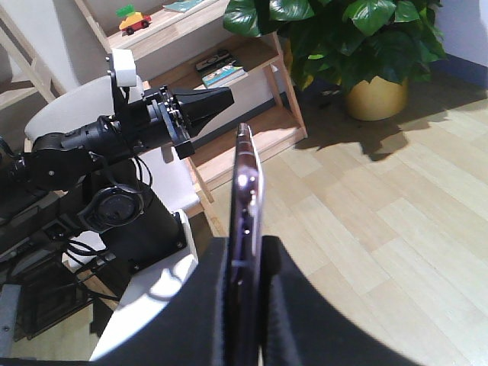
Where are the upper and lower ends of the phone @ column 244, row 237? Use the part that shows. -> column 248, row 124 and column 240, row 365
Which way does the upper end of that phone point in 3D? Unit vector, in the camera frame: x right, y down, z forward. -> (0.03, -0.86, 0.52)
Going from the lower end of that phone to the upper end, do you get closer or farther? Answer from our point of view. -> farther
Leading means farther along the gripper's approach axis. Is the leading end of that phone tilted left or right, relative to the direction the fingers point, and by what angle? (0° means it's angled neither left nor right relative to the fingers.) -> right by 2 deg
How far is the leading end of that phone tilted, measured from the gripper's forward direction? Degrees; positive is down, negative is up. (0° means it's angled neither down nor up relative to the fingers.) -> -36
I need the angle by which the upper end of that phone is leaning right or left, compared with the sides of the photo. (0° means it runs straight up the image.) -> right by 2 deg
